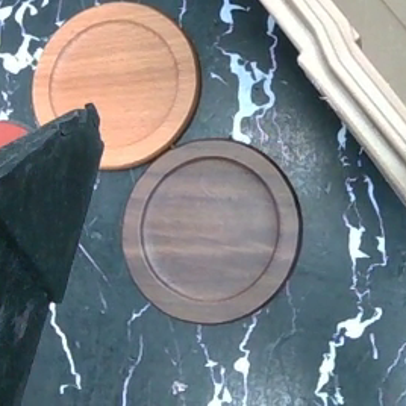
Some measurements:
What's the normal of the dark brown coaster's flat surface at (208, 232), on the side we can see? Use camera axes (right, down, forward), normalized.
x=-0.19, y=-0.04, z=-0.98
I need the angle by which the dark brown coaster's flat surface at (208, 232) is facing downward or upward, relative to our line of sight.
0°
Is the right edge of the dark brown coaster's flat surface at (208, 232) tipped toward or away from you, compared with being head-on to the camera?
Toward
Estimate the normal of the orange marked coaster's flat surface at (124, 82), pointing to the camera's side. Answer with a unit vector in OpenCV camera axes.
x=-0.21, y=-0.05, z=-0.98
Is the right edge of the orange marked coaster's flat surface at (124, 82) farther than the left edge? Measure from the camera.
Nope
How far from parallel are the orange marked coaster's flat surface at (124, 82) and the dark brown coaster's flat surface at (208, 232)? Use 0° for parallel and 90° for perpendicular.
1°
